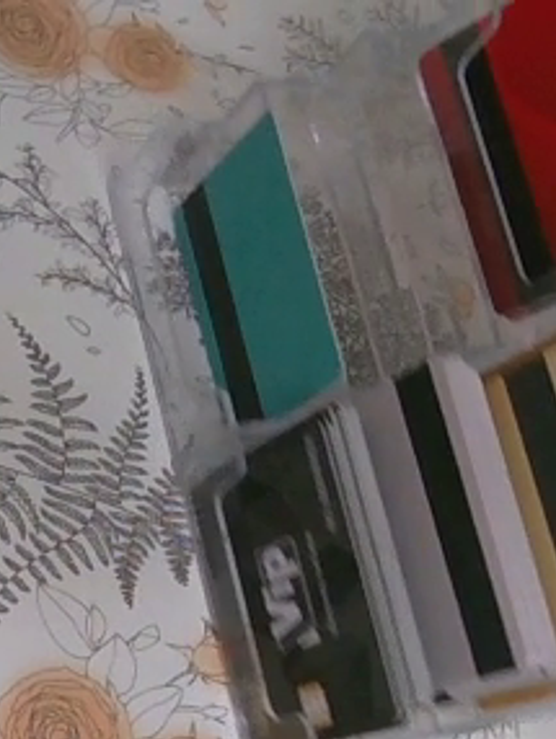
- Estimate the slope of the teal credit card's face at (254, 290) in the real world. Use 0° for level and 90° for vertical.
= 79 deg
